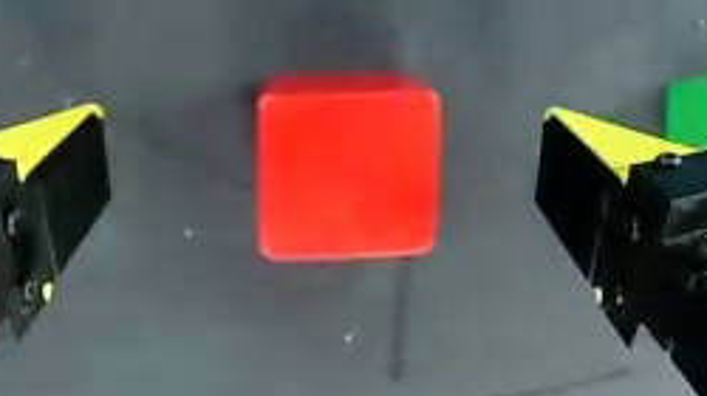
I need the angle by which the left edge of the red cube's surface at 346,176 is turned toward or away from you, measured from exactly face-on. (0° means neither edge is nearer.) toward by 7°
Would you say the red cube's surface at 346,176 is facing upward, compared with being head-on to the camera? nope
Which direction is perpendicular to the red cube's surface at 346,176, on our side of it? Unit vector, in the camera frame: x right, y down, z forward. [0.13, 0.31, -0.94]
